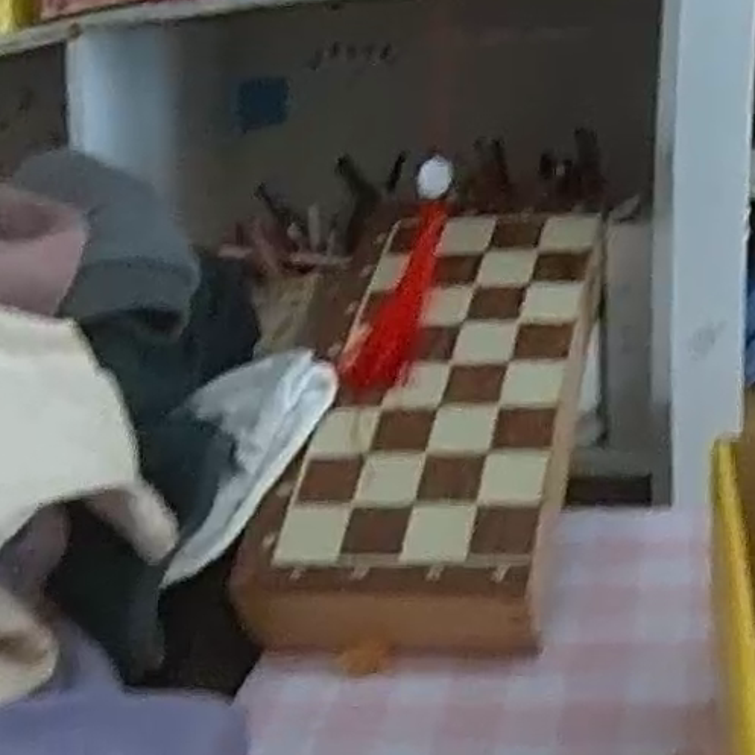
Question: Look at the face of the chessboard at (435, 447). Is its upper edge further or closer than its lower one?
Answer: further

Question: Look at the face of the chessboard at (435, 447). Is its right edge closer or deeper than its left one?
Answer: closer

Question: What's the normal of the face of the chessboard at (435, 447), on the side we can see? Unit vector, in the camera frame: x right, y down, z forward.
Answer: x=-0.22, y=-0.72, z=-0.65

